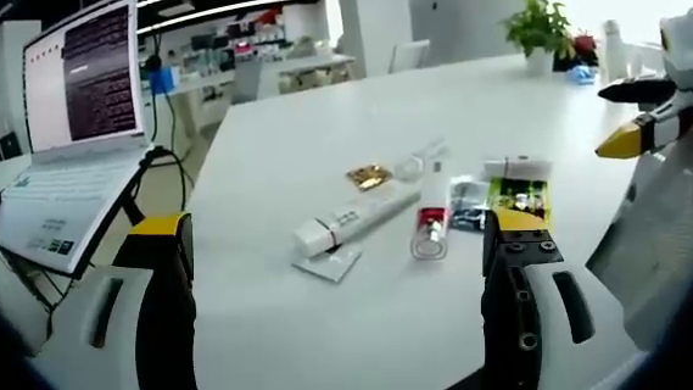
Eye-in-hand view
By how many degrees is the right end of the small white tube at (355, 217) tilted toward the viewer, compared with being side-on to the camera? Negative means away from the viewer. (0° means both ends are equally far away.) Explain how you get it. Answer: Ends: right (413, 183); left (296, 246)
Axis, left to right (right, down, forward): (0.77, -0.36, 0.52)
Result: -33
